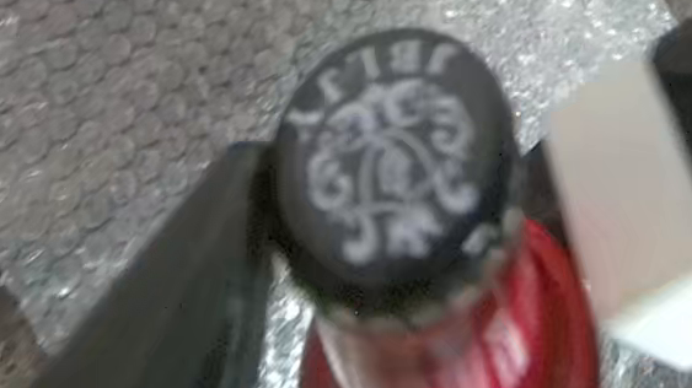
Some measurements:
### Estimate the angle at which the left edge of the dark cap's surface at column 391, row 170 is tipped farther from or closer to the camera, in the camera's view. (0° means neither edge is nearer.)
6 degrees farther from the camera

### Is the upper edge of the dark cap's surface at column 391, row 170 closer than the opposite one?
no

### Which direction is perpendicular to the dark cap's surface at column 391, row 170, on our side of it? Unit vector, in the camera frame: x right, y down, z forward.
(-0.14, -0.20, -0.97)

